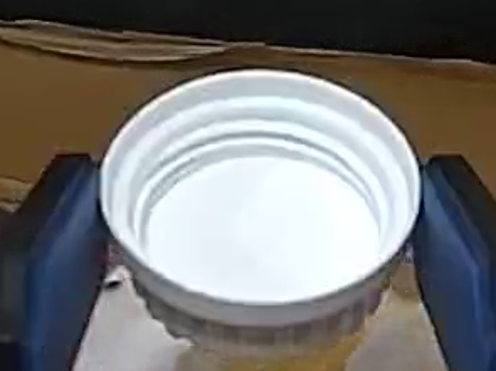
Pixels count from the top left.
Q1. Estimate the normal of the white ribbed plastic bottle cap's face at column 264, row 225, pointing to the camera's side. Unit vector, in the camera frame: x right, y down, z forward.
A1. [0.00, -0.64, -0.77]

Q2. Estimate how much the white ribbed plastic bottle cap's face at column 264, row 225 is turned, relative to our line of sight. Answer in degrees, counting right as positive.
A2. 0

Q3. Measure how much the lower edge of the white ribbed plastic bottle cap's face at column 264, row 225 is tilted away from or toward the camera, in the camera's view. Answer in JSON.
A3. {"direction": "toward", "degrees": 38}

